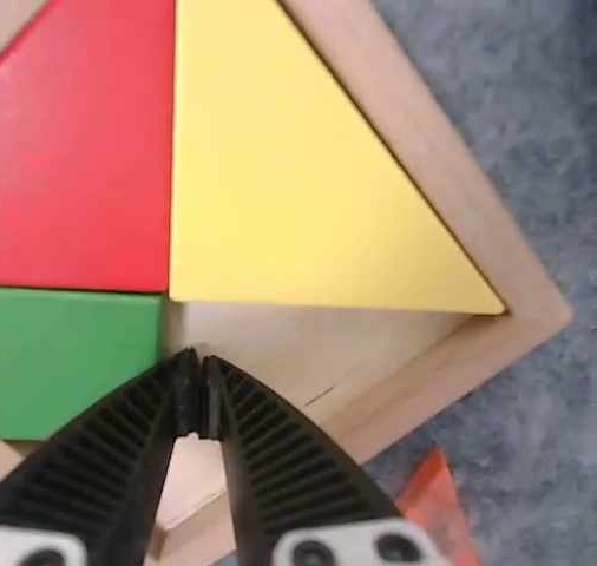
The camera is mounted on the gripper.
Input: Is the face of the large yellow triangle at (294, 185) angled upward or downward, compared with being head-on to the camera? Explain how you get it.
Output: Normal (right, down, forward): (0.15, 0.35, -0.92)
Result: down
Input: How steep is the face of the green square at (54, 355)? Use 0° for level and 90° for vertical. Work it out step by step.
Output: Normal (right, down, forward): (0.16, 0.35, -0.92)
Up: (0.14, 0.34, -0.93)
Result: 1 degree
